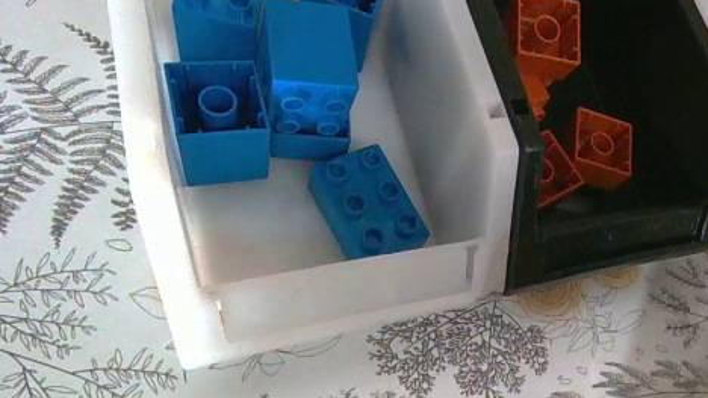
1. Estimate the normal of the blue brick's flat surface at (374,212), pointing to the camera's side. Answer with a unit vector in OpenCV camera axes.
[0.14, -0.42, -0.90]
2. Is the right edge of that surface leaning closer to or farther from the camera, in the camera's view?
farther from the camera
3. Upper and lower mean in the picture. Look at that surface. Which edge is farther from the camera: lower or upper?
the upper edge
